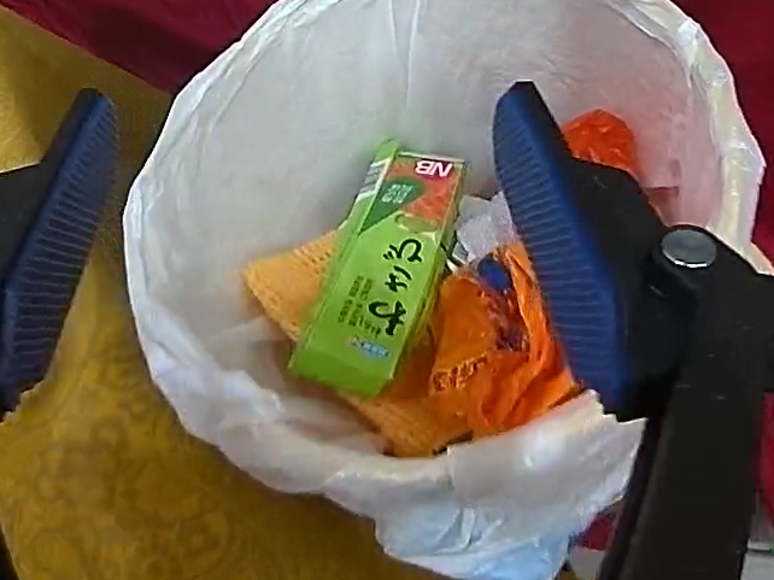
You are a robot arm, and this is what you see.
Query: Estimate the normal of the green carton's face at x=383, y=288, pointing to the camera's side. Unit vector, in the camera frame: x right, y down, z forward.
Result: [0.16, -0.59, -0.79]
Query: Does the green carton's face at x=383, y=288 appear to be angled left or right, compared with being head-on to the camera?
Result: right
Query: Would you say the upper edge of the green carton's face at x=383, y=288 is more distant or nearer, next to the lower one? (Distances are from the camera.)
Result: more distant
